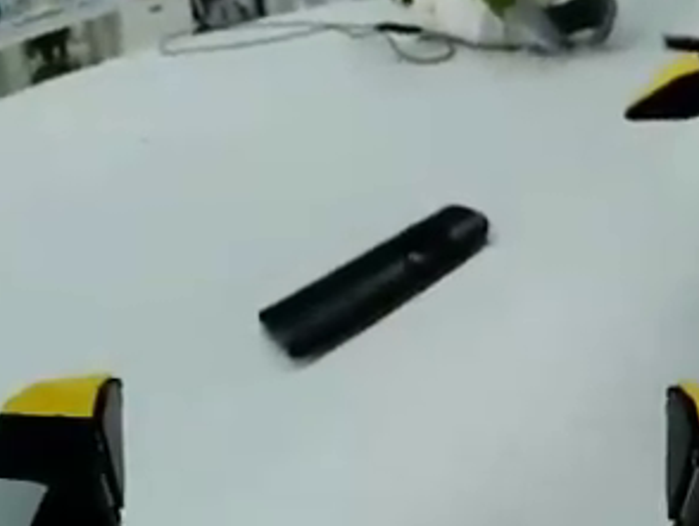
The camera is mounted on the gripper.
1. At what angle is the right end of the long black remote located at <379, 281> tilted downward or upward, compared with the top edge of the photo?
32° up
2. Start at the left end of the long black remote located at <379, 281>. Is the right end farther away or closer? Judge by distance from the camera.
farther away
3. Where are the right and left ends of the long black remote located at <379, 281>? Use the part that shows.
<483, 215> and <273, 343>
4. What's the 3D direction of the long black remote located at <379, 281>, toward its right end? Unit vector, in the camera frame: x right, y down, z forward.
[0.79, -0.45, 0.42]
